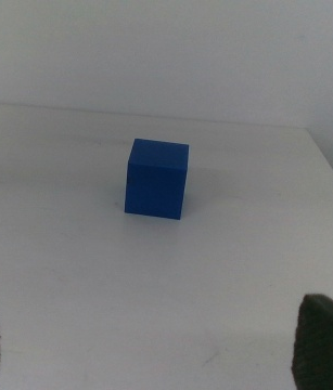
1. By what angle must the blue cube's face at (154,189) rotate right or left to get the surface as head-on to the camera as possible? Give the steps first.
Normal (right, down, forward): [-0.05, 0.53, -0.85]
Result: Turn it right by 5°
